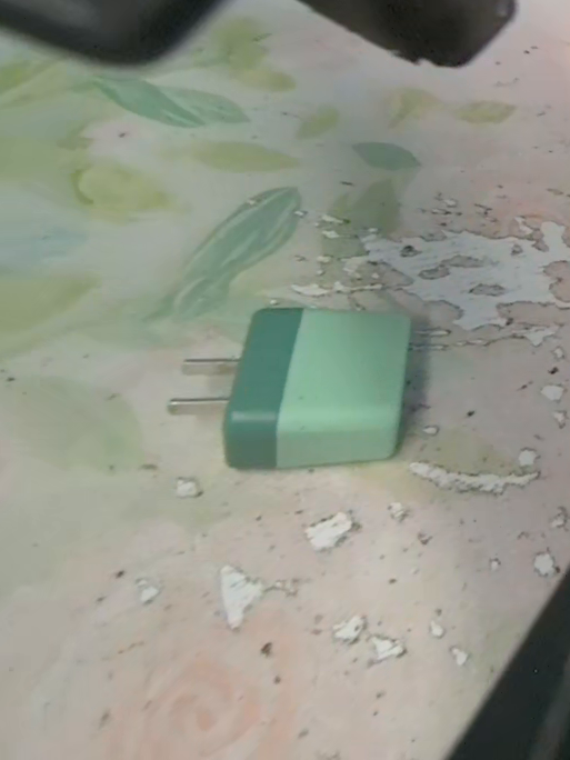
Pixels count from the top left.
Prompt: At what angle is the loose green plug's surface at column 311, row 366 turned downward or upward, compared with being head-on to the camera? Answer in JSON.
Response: {"direction": "up", "degrees": 34}

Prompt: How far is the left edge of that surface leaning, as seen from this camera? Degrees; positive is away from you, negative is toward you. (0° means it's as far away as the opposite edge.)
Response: 3

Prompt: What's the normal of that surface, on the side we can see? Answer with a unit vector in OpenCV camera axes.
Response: [-0.07, -0.55, -0.84]

